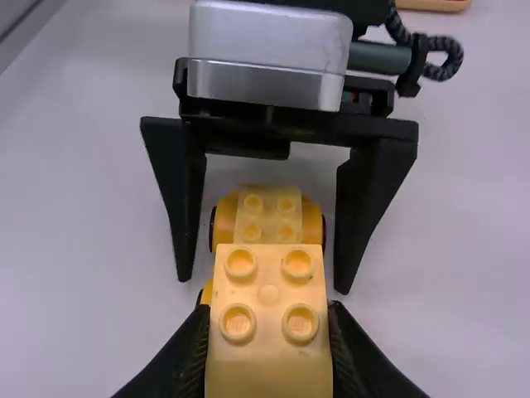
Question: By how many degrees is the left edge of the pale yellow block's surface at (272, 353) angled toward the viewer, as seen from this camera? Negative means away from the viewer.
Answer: 1

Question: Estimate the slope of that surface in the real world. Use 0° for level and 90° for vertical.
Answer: 5°.

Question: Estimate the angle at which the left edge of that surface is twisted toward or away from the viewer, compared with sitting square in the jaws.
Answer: 1° toward the viewer.

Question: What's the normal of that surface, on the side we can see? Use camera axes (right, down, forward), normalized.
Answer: x=0.00, y=-0.51, z=-0.86

